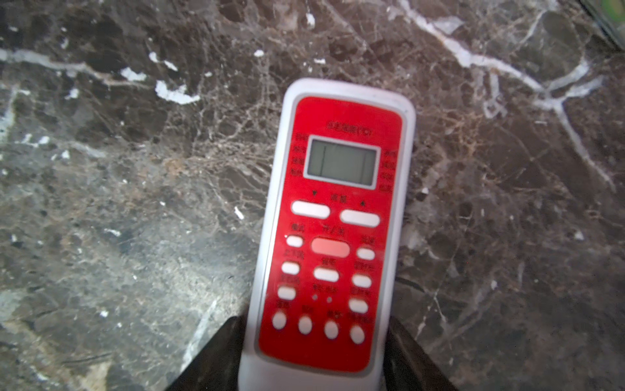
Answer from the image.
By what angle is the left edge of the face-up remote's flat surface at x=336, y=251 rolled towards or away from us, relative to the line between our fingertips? 0°
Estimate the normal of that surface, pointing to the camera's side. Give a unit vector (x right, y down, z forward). [0.02, -0.09, -1.00]
